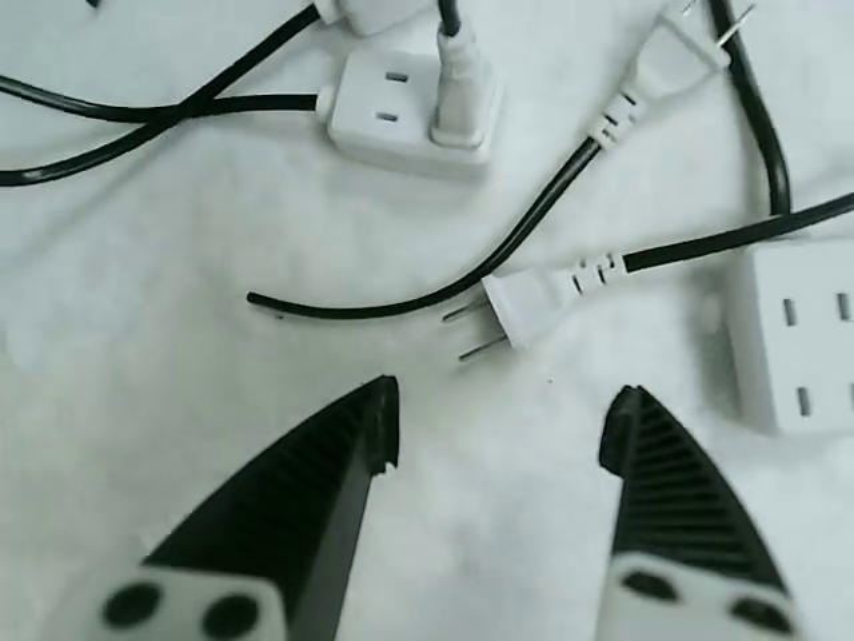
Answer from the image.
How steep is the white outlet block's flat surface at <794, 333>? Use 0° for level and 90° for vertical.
2°
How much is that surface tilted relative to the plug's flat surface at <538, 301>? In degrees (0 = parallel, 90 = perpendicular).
3°
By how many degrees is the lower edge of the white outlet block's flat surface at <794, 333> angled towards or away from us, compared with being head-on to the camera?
Towards by 4°
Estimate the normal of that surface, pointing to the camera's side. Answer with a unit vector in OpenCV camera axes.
x=-0.21, y=-0.09, z=-0.97
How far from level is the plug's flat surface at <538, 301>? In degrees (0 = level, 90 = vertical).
5°
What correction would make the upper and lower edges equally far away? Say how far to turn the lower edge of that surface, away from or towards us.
Turn it away from us by 6°
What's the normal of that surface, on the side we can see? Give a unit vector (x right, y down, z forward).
x=-0.16, y=-0.07, z=-0.98
